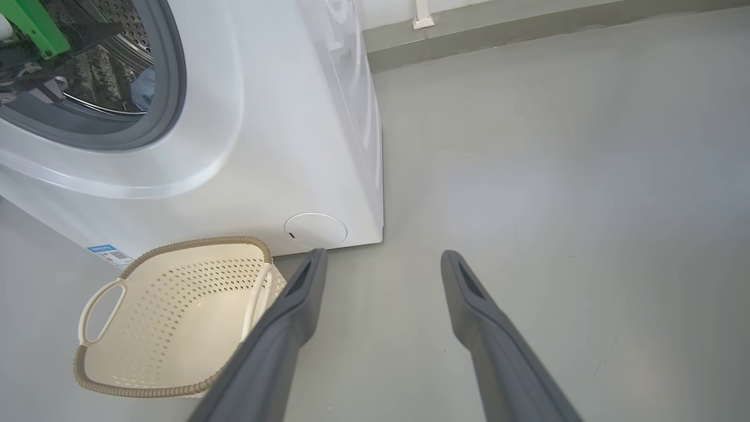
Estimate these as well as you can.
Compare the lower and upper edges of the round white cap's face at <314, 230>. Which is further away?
Lower.
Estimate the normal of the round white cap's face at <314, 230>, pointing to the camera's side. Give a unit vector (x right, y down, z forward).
[0.01, 0.76, -0.65]
